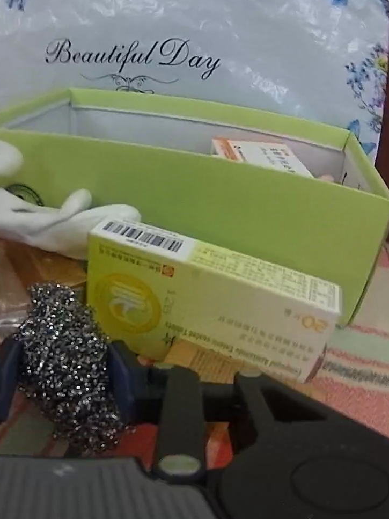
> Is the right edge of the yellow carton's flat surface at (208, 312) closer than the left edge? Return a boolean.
True
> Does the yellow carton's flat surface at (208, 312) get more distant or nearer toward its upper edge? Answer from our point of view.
Nearer
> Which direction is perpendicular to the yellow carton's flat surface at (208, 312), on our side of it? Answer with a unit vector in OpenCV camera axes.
x=-0.29, y=0.46, z=-0.84
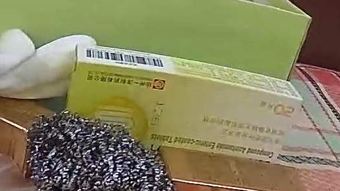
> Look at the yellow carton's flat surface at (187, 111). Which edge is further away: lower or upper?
The lower edge
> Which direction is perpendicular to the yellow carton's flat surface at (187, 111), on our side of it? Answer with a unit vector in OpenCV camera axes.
x=0.18, y=0.45, z=-0.87
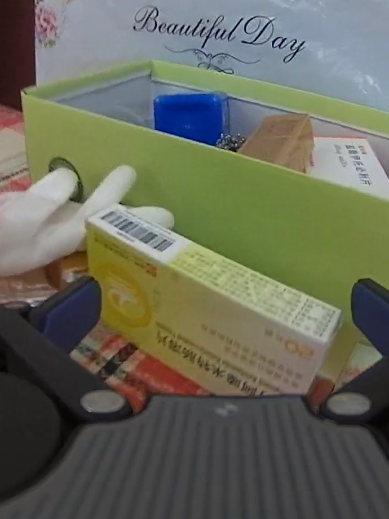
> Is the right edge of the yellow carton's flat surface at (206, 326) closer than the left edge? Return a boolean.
True
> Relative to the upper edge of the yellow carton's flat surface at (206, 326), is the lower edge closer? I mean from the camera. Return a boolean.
False
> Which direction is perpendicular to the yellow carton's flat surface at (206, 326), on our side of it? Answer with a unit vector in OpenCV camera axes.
x=-0.58, y=0.44, z=-0.69
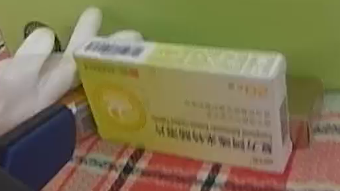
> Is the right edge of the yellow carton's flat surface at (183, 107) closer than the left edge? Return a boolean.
True
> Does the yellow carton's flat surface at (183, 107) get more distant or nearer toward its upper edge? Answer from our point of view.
Nearer
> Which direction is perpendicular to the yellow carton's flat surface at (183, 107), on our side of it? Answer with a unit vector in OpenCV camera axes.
x=-0.45, y=0.57, z=-0.69
